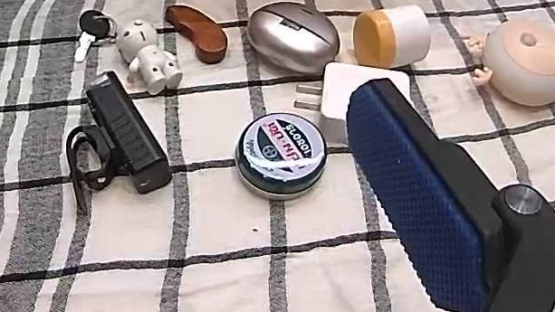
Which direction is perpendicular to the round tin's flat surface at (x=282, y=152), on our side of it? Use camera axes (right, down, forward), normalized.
(0.15, -0.55, -0.82)
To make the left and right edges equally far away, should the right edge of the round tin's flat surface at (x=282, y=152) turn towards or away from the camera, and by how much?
turn it 11 degrees towards the camera
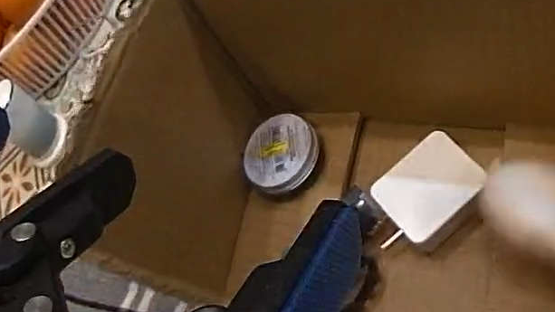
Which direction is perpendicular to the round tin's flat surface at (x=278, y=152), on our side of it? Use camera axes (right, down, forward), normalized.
(-0.53, -0.43, -0.73)
